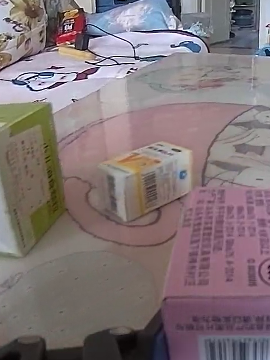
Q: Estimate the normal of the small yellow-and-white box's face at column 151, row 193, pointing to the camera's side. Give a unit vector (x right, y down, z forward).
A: (0.59, 0.27, -0.76)
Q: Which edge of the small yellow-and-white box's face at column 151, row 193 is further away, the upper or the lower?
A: lower
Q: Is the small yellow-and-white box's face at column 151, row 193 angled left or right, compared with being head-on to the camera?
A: right
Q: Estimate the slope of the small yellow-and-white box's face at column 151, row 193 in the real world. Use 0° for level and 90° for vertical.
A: 89 degrees
